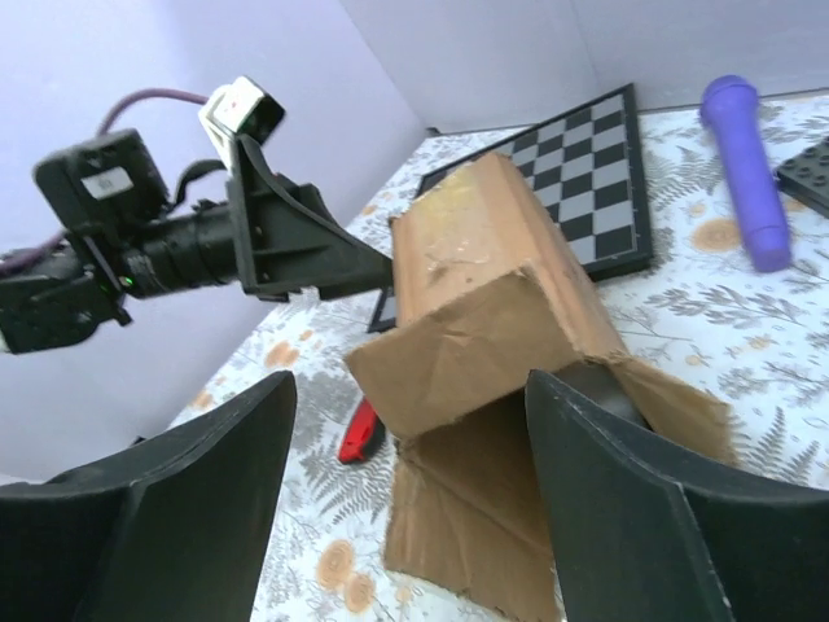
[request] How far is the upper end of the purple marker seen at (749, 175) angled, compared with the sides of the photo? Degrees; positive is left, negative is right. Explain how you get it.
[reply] Ends: upper (721, 77); lower (776, 270)
Result: 16
